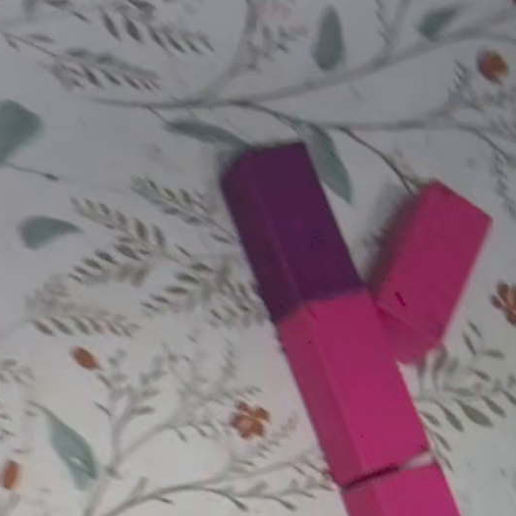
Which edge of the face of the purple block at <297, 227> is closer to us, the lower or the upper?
The lower edge.

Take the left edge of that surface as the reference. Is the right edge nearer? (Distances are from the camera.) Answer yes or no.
No.

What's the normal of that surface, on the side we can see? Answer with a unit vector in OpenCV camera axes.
[0.49, -0.52, -0.70]

